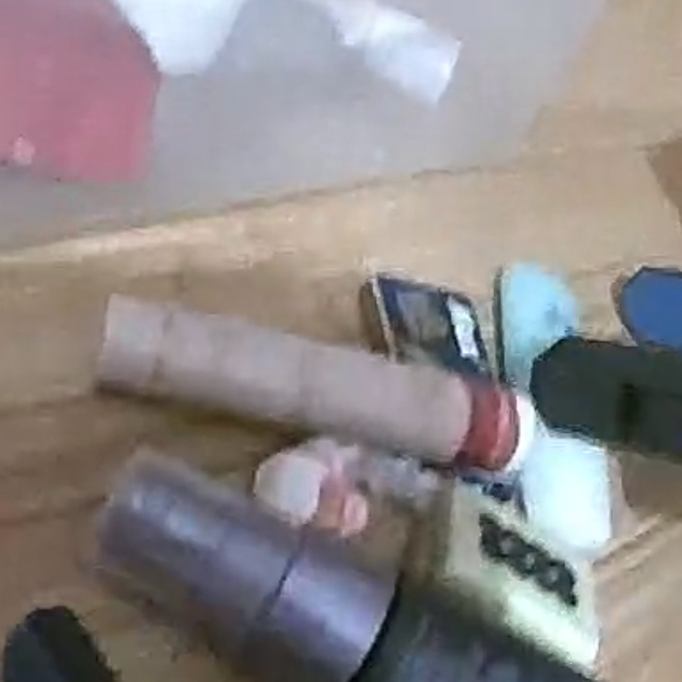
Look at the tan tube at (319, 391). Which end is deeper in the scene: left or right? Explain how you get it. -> Ends: left (100, 337); right (534, 447)
Axis, right to left (right, down, forward): (-0.93, -0.23, -0.29)
Result: Right.
